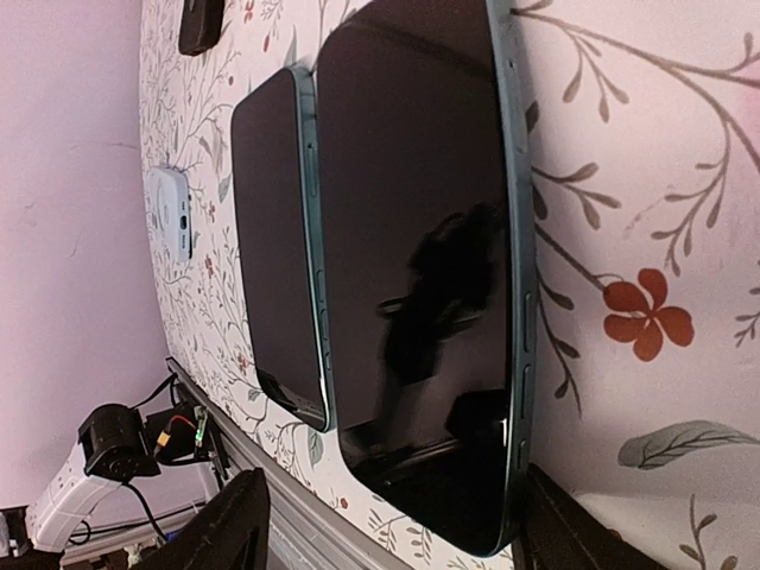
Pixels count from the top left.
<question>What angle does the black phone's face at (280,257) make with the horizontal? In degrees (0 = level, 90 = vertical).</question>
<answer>2 degrees</answer>
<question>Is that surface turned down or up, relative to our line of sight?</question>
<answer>down</answer>
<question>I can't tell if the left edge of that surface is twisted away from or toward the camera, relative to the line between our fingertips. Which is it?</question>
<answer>away from the camera</answer>
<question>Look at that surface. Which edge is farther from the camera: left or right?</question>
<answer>the left edge</answer>
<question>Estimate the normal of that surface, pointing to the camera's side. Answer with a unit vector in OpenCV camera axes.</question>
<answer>(-0.76, 0.16, -0.63)</answer>
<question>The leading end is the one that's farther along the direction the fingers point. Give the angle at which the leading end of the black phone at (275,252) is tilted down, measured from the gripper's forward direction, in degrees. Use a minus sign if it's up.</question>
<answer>-75</answer>
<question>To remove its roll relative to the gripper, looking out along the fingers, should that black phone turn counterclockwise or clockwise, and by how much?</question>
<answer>turn it 2 degrees clockwise</answer>
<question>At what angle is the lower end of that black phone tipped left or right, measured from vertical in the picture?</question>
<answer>5 degrees right</answer>
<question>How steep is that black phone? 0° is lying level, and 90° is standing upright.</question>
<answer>2 degrees</answer>
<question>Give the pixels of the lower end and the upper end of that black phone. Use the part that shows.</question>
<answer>(299,433) and (266,69)</answer>
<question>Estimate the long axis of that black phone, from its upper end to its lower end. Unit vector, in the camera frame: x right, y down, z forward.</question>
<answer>(0.07, 0.98, 0.17)</answer>
